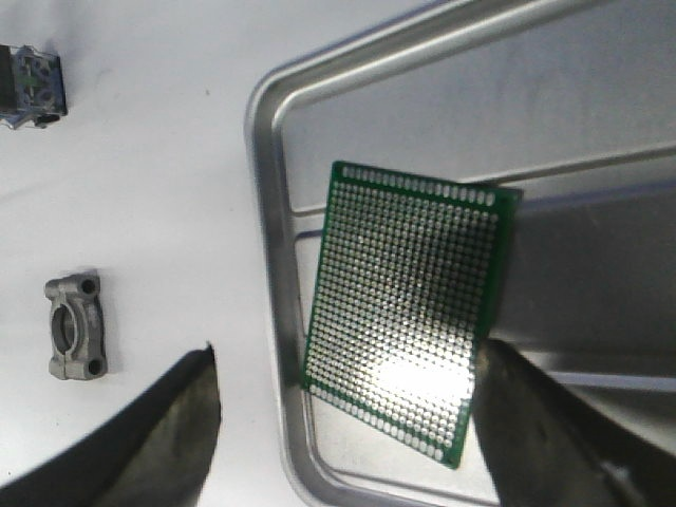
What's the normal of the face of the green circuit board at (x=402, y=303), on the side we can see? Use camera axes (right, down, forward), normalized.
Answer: (-0.61, 0.08, -0.79)
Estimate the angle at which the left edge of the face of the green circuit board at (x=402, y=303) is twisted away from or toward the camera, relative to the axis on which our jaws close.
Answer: away from the camera by 37 degrees
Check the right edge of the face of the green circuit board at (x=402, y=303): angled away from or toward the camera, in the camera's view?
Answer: toward the camera
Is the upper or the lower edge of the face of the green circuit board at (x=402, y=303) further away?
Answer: the lower edge
